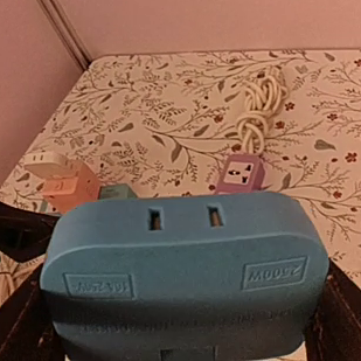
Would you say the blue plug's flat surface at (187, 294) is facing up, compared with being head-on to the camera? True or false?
false

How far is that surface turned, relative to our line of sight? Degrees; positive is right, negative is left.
6

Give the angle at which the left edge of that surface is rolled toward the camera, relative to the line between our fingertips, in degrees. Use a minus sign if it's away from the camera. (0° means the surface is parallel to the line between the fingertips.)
3

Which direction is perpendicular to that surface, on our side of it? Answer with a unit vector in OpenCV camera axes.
x=0.06, y=0.49, z=-0.87

